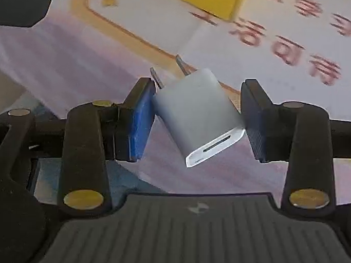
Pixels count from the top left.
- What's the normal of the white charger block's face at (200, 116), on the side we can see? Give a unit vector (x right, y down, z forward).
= (-0.07, -0.24, -0.97)
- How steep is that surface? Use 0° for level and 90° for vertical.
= 16 degrees
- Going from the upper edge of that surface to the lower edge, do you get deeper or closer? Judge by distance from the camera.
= closer
